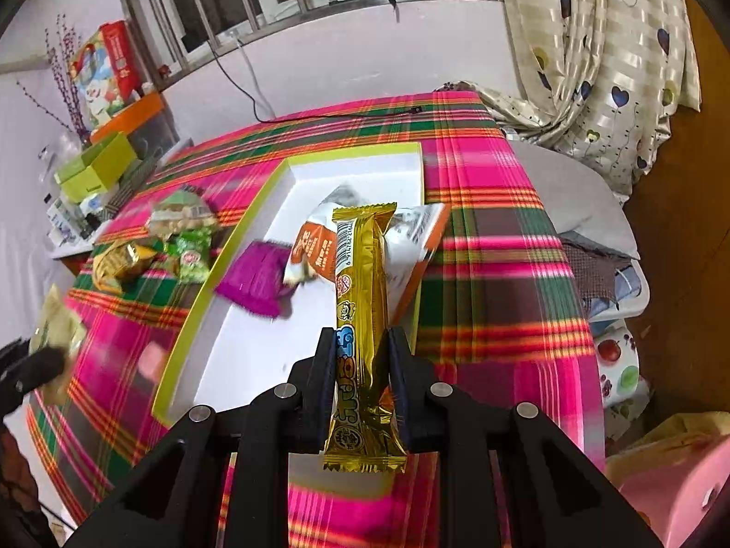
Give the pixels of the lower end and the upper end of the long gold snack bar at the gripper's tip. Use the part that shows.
[363, 472] and [359, 203]
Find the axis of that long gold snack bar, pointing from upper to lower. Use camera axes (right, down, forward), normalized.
[0.02, 0.90, -0.43]
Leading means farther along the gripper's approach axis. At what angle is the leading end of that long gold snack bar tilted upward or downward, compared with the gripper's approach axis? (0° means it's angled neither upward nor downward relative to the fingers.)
Upward by 47 deg.
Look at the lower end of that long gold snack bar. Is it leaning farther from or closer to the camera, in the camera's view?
Closer to the camera.
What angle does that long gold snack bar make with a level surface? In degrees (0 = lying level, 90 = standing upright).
13 deg.
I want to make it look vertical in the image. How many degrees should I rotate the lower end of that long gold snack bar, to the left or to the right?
Turn it to the left by 1 deg.
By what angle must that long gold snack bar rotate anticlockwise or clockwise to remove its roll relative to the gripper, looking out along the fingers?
Turn it clockwise by 1 deg.
